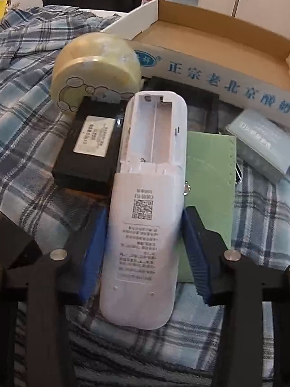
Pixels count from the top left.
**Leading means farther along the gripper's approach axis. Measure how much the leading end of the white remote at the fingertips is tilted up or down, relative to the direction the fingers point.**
50 deg up

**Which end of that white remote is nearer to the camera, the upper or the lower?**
Lower

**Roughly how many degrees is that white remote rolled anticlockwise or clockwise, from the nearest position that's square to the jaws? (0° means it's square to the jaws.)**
7 deg clockwise

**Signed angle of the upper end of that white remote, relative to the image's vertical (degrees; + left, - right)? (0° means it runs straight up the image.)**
-5

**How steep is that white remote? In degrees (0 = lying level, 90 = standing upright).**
10 deg

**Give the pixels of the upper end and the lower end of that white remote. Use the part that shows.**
x=155, y=89 and x=133, y=328

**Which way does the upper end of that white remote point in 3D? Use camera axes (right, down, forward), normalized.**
[0.09, -0.96, 0.26]

